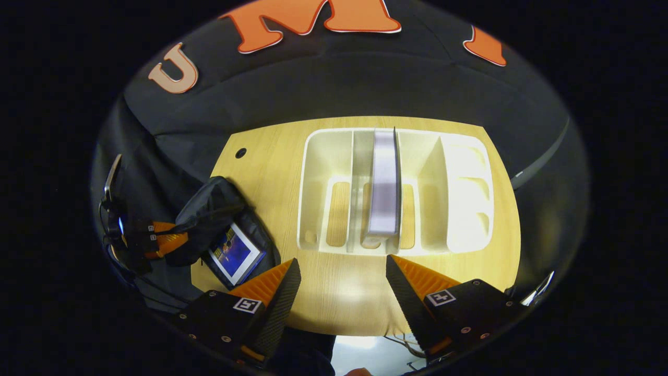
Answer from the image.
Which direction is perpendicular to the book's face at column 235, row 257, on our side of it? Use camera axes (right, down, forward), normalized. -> x=-0.20, y=-0.33, z=-0.92
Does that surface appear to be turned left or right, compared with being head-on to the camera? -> left
